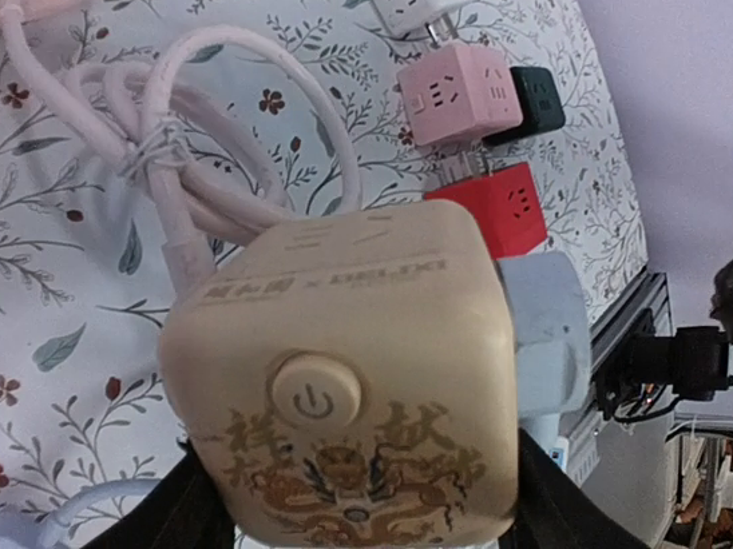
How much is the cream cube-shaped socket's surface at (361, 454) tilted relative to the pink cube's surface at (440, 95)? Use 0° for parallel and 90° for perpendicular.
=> 44°.
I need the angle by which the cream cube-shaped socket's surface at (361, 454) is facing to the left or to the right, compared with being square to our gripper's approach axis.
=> 4° to the left.
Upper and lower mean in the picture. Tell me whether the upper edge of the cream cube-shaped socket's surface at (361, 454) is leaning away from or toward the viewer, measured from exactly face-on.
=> Toward the viewer.
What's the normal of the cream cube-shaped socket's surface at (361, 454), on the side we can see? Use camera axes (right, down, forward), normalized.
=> x=-0.07, y=0.32, z=-0.94
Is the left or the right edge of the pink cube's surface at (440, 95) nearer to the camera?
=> The right edge.
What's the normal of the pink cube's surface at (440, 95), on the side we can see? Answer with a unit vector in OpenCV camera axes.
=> x=-0.73, y=0.28, z=-0.62
